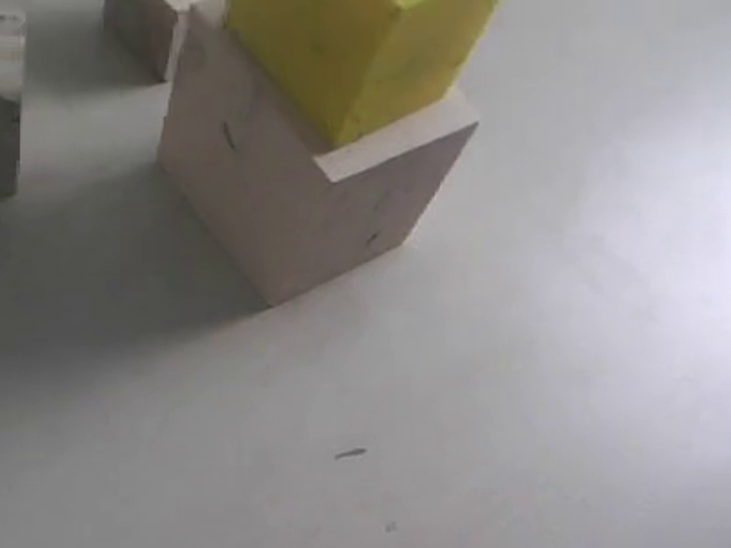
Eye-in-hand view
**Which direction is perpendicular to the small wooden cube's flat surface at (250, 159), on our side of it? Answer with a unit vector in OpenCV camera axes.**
(-0.71, 0.37, -0.60)

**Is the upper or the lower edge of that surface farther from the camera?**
the lower edge

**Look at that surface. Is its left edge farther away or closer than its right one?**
farther away

